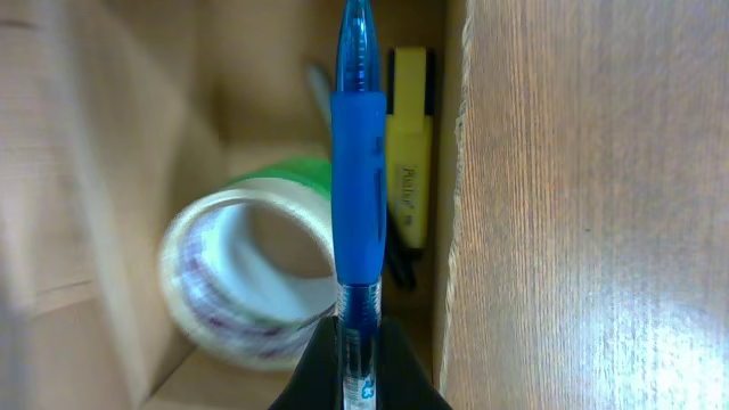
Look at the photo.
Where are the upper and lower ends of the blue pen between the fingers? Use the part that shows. (361, 0) and (355, 409)
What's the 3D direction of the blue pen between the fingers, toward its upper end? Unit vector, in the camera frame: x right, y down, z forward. (0.02, -0.97, -0.25)
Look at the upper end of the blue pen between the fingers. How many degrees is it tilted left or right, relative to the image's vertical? 1 degree right.
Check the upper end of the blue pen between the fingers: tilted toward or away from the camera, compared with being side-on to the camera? Toward the camera.
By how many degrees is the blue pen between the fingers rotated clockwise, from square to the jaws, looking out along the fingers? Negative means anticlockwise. 1
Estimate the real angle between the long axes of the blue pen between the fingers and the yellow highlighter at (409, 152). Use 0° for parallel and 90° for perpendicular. 3 degrees.
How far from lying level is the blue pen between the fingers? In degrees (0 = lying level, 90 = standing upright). 2 degrees.
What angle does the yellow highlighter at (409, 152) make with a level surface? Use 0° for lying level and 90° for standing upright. 0 degrees.
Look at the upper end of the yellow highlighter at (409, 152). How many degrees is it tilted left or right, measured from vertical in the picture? 0 degrees.
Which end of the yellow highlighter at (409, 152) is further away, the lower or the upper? The lower end.
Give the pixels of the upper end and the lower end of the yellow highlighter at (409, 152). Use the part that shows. (410, 47) and (409, 249)
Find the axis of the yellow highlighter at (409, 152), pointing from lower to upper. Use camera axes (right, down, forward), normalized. (-0.03, -0.96, -0.27)
